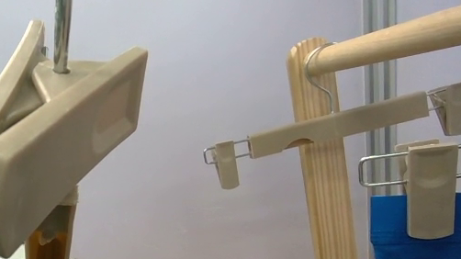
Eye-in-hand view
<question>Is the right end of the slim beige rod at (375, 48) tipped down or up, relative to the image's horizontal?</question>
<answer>Up</answer>
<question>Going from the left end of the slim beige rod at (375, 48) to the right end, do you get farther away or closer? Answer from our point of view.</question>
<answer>Closer</answer>
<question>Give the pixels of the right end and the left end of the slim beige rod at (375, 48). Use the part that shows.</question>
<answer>(460, 25) and (307, 65)</answer>
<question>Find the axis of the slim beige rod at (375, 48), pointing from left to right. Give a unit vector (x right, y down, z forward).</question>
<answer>x=0.37, y=0.02, z=-0.93</answer>
